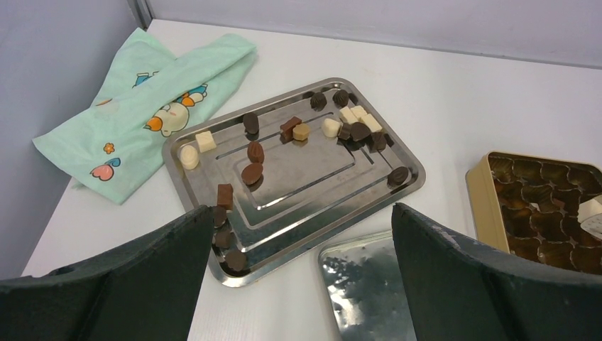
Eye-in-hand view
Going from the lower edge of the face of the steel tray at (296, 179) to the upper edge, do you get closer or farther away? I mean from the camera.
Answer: farther away
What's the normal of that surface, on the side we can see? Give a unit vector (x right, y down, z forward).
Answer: x=0.08, y=-0.51, z=-0.85
